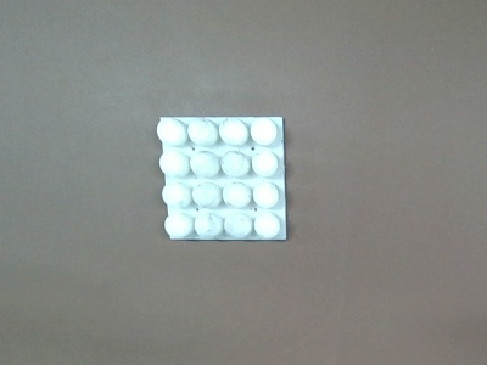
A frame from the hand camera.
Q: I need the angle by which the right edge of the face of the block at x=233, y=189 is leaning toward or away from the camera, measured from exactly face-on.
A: toward the camera by 17°
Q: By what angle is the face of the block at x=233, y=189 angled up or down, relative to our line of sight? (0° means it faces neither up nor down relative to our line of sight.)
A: down by 2°
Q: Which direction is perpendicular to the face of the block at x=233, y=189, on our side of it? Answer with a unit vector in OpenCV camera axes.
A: (-0.28, 0.03, -0.96)
